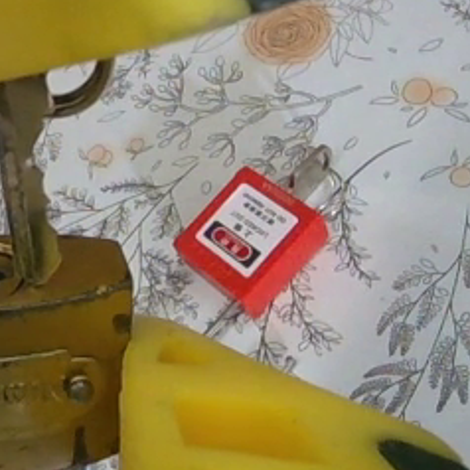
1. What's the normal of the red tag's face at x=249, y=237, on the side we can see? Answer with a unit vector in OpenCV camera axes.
(-0.20, -0.40, -0.90)
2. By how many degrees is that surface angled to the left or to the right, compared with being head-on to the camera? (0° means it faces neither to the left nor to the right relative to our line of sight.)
12° left.
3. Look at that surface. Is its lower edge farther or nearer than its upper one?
Nearer.
